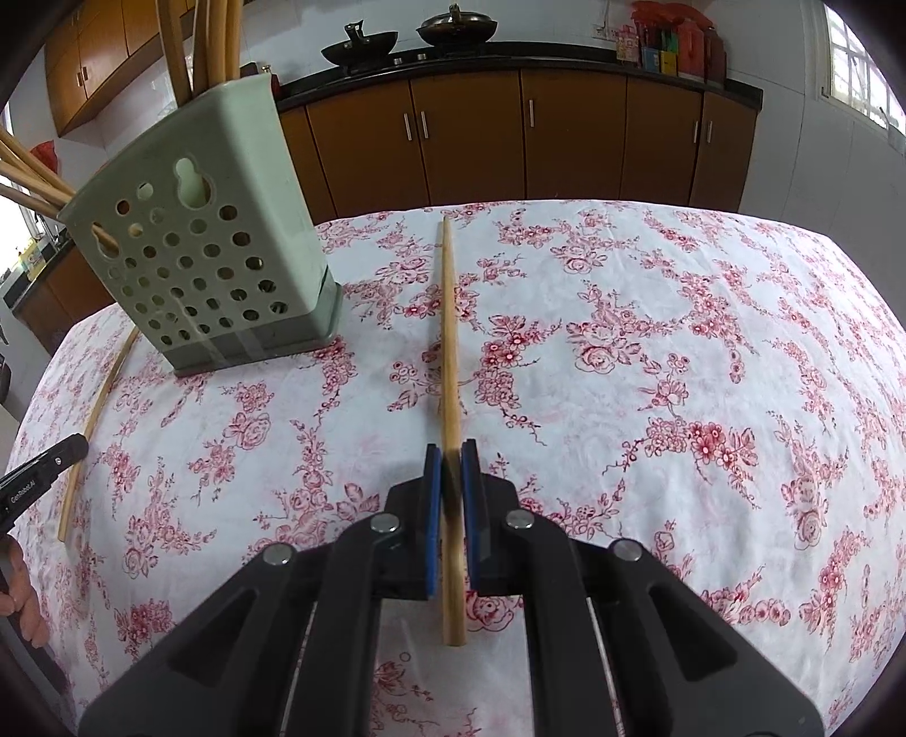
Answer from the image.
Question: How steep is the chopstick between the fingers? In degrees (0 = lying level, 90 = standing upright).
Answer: 1°

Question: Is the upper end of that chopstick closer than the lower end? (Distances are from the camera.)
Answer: no

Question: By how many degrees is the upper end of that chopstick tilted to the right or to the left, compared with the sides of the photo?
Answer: left by 1°

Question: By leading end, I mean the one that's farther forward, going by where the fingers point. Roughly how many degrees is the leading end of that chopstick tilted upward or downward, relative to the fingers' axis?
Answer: up by 36°

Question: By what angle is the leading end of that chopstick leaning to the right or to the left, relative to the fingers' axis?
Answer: left by 1°

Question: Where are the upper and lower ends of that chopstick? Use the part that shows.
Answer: <447, 216> and <455, 646>

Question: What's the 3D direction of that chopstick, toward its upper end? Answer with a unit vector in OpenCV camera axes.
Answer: [-0.02, -0.77, 0.64]

